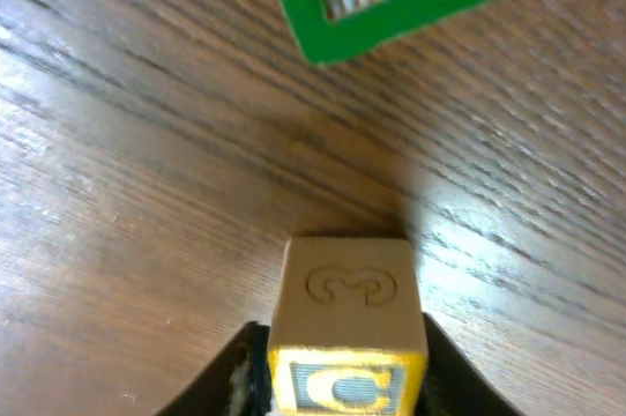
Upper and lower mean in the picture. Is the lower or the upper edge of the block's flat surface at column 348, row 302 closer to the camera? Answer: The lower edge.
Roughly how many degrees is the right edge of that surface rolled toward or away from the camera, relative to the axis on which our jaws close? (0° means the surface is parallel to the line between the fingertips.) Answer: 2° toward the camera.
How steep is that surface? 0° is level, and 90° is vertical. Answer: 87°.
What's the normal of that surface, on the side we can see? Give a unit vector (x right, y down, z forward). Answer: x=-0.05, y=-0.75, z=-0.66
